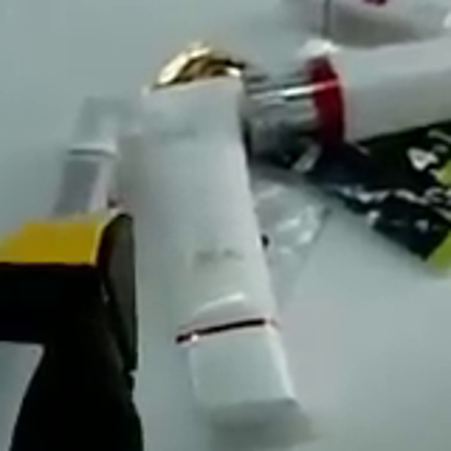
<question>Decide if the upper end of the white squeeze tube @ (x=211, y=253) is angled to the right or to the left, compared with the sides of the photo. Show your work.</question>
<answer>Ends: upper (x=188, y=79); lower (x=251, y=423)
Result: To the left.</answer>
